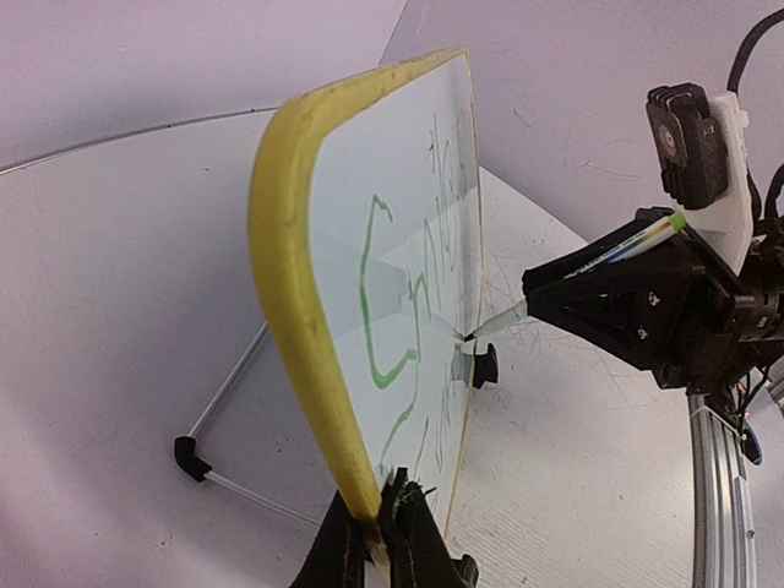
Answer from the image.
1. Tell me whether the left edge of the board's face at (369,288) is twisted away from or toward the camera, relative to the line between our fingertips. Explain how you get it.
Normal (right, down, forward): x=0.96, y=0.02, z=-0.28
Line between the fingertips: x=1.00, y=0.00, z=0.02
Result: toward
